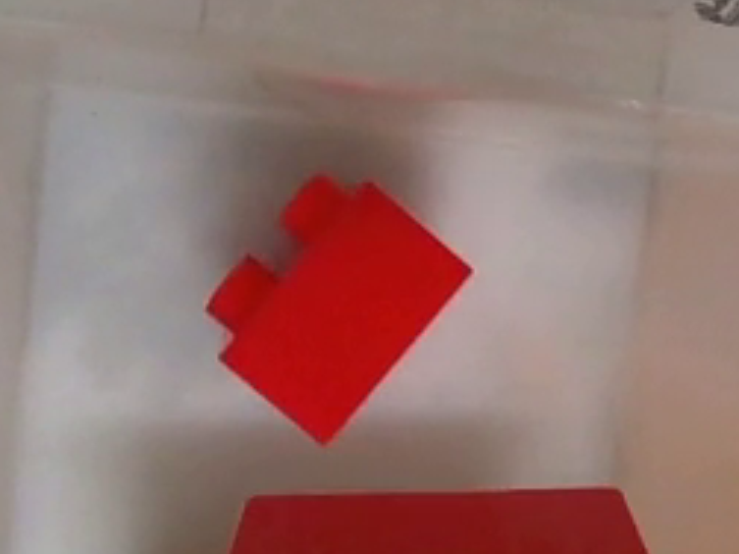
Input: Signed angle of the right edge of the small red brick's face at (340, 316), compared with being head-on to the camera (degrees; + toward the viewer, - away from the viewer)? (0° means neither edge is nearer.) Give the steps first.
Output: Normal (right, down, forward): x=0.10, y=0.06, z=-0.99
Result: -4
